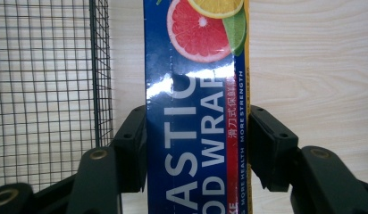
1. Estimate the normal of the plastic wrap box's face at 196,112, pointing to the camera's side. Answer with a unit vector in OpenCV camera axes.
x=0.01, y=-0.02, z=-1.00
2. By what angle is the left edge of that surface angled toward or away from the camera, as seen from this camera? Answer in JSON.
{"direction": "toward", "degrees": 4}
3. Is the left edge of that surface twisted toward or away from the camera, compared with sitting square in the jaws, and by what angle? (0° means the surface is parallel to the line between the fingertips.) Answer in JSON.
{"direction": "away", "degrees": 1}
